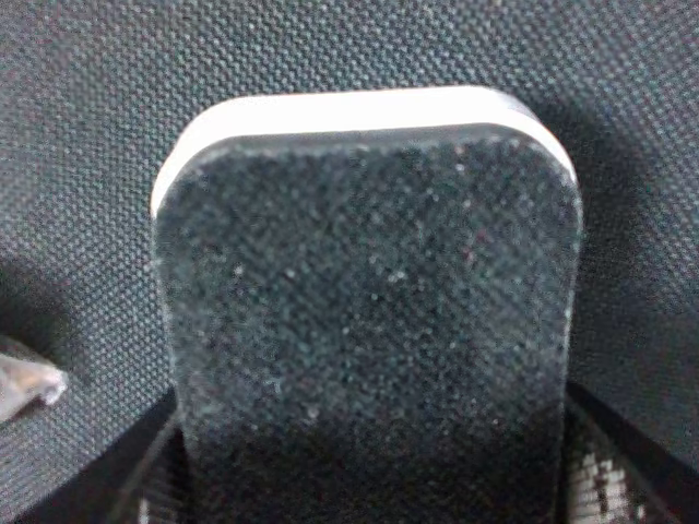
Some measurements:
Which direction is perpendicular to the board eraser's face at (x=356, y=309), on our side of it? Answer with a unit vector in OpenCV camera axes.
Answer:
x=0.04, y=0.35, z=-0.94
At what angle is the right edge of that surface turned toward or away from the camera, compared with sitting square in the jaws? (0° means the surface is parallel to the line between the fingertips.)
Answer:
away by 2 deg
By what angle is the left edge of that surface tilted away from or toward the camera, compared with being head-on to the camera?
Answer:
toward by 3 deg
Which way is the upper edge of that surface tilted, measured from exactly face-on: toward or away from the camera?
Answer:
toward
